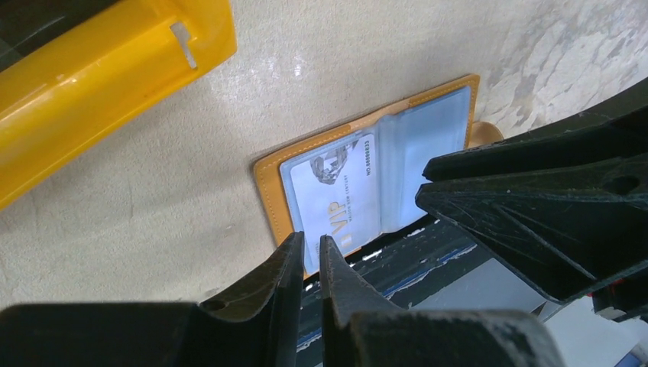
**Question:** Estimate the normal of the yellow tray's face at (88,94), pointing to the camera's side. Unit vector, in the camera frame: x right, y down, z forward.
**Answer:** [0.65, 0.76, -0.09]

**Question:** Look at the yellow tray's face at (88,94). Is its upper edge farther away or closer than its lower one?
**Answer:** Closer

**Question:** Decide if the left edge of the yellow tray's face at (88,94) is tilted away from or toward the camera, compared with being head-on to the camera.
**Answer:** Toward

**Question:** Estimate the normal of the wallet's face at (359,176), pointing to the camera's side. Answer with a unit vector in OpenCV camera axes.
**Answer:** [0.47, 0.49, -0.73]

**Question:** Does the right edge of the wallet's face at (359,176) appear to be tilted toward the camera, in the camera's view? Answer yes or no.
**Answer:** No

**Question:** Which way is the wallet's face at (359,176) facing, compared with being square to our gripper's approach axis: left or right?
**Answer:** Right

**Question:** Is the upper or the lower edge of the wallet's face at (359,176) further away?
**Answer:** Lower

